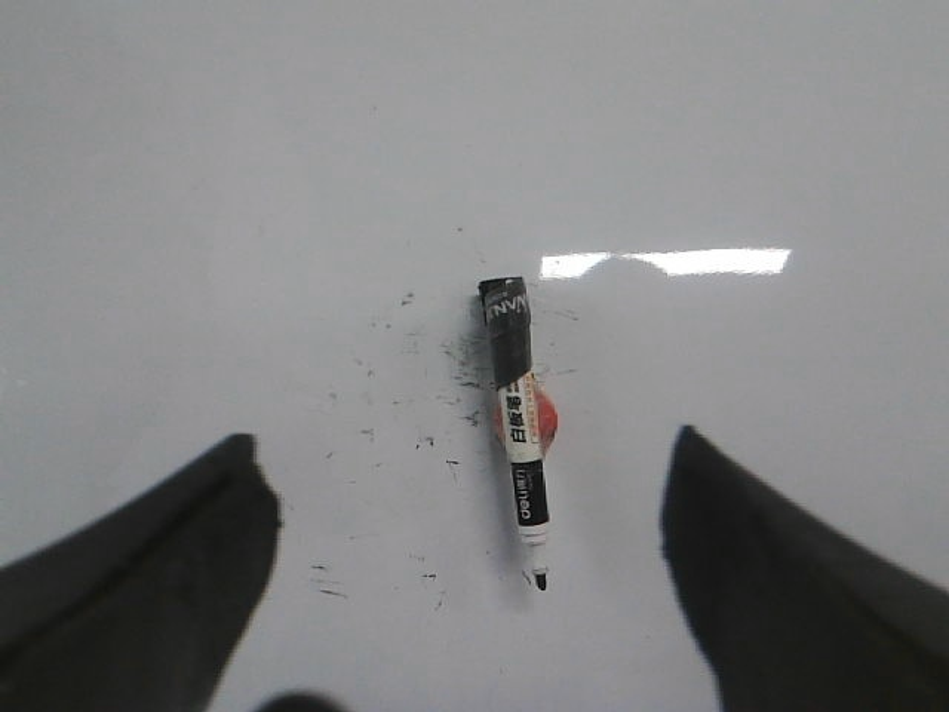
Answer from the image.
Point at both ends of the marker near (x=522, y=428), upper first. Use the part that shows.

(x=502, y=278) and (x=543, y=589)

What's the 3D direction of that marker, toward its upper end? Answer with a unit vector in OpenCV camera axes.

[-0.13, -0.99, -0.08]

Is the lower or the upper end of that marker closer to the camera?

Upper.

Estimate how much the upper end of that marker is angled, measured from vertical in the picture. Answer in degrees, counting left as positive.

7

